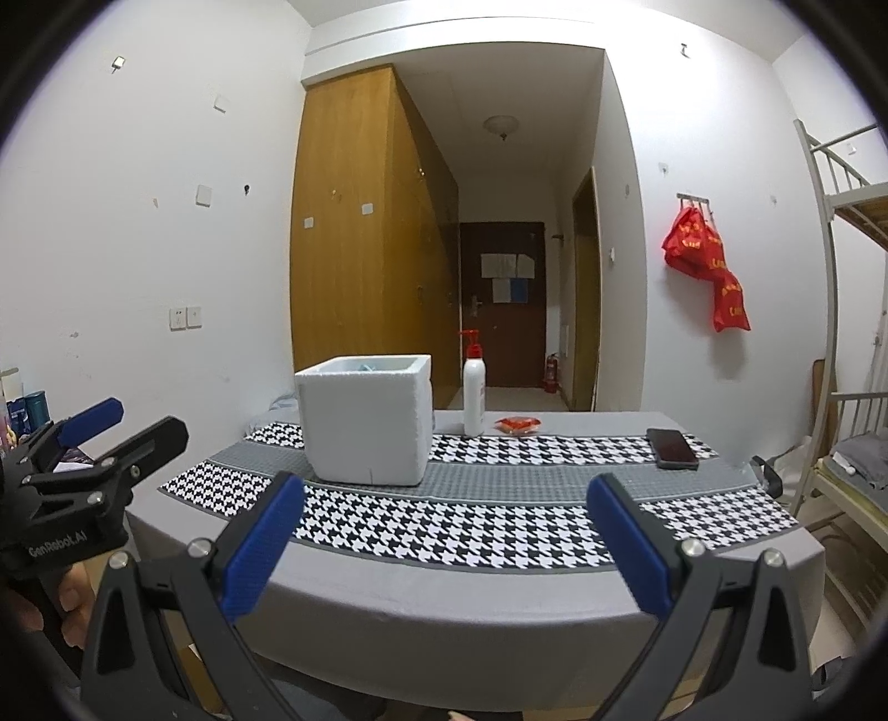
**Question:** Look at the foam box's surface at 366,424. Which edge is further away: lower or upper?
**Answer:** the lower edge

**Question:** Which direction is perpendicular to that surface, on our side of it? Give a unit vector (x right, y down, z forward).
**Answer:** (-0.04, 0.14, -0.99)

